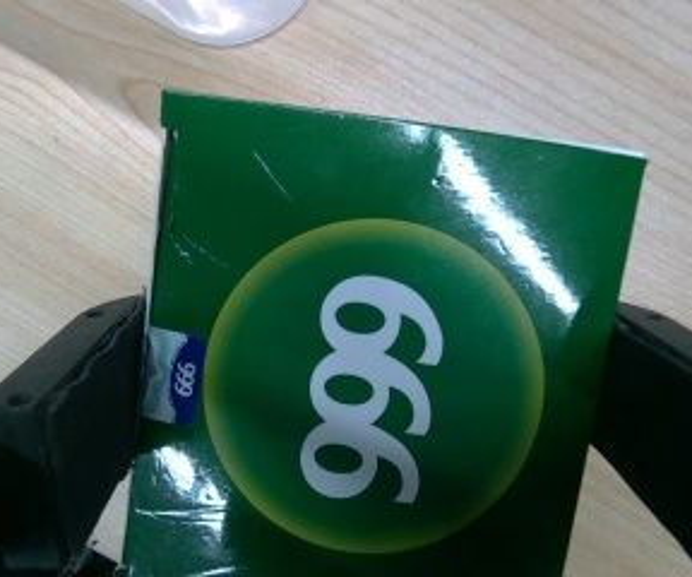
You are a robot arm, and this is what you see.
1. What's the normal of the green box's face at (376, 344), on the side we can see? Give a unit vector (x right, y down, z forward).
[0.00, 0.13, -0.99]
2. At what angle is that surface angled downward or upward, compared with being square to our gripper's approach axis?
10 degrees up
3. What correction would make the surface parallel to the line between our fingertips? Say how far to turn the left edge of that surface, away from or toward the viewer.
Turn it 3 degrees toward the viewer
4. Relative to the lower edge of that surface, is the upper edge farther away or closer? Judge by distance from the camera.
Closer
